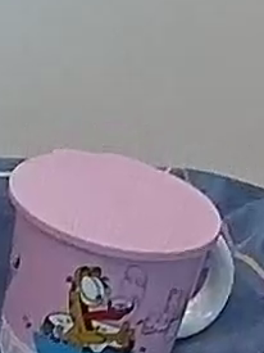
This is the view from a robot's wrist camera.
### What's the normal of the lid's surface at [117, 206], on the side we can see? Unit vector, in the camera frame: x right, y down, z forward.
[0.19, -0.91, -0.36]

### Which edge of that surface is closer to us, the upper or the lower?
Lower.

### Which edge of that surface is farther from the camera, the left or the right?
Right.

